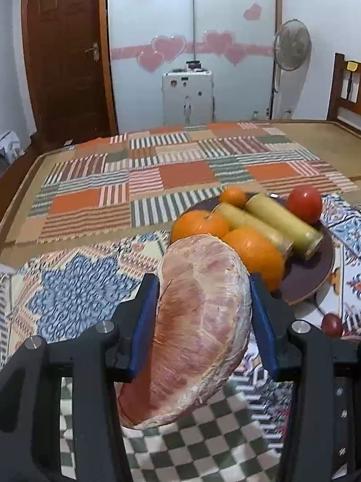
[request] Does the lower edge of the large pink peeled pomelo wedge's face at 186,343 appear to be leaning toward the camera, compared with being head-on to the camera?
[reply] yes
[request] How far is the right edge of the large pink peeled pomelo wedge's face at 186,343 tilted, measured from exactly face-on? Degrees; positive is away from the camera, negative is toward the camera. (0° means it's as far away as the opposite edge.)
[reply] -23
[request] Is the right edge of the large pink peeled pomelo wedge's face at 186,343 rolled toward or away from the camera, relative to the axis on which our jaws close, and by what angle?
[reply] toward the camera by 20°
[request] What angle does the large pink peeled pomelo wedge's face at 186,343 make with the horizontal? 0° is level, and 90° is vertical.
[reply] 21°
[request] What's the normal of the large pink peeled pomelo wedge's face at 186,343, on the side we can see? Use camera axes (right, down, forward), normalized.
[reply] (-0.39, -0.60, -0.70)
